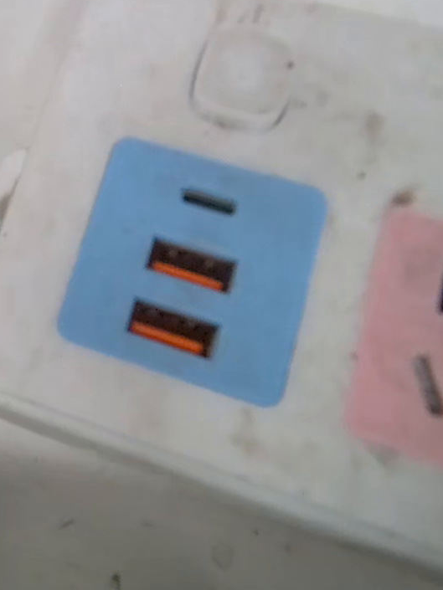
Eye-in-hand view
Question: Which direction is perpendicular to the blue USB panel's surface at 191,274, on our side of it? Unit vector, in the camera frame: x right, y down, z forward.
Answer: x=0.22, y=-0.31, z=-0.92

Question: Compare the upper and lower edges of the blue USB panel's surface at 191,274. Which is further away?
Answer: The upper edge.

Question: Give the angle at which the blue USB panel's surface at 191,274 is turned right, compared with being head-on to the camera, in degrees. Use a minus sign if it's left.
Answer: 11

